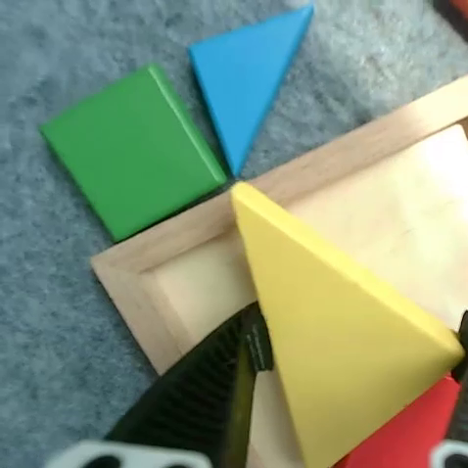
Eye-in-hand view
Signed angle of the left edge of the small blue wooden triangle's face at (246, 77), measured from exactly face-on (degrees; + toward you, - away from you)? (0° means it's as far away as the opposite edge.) -7
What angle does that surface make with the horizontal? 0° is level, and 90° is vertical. 1°
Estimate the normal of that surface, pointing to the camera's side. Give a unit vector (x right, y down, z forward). x=-0.14, y=0.19, z=-0.97
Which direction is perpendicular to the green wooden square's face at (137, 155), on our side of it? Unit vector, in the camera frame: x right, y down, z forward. x=-0.15, y=0.21, z=-0.97
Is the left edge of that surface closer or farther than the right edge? farther
